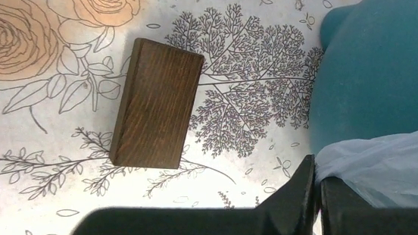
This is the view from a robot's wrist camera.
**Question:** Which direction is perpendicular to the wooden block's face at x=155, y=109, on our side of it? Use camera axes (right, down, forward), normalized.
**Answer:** (0.37, 0.20, -0.90)

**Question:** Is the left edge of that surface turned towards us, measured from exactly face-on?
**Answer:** Yes.

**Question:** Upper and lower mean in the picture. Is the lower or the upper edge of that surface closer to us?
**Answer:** Upper.

